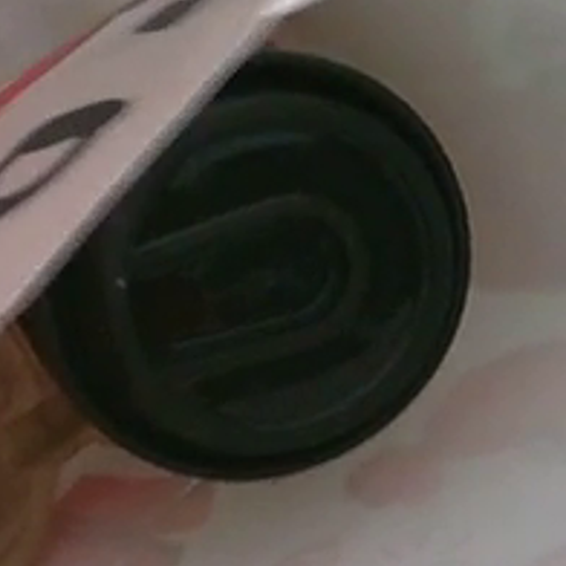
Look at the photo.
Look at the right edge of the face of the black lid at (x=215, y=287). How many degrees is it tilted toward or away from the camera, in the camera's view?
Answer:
away from the camera by 12°
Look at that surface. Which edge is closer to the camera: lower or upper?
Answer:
the upper edge
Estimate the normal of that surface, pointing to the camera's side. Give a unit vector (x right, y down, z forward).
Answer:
[0.26, 0.14, -0.95]
